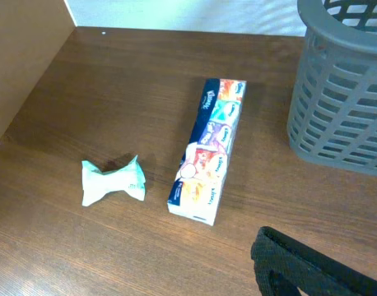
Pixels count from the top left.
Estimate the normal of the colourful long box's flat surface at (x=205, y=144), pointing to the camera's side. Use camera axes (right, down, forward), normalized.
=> (-0.06, -0.49, -0.87)
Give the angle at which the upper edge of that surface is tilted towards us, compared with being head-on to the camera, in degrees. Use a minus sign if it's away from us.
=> -30
